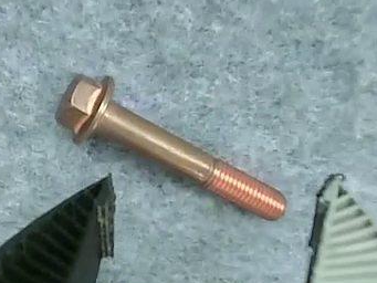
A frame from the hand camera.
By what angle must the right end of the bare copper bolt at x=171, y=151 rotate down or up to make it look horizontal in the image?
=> turn it up by 29°
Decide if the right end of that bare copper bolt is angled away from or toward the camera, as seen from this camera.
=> away
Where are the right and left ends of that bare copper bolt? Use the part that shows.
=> x=284, y=213 and x=64, y=93
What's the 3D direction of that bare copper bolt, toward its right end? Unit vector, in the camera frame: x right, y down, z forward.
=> [0.80, 0.45, 0.41]
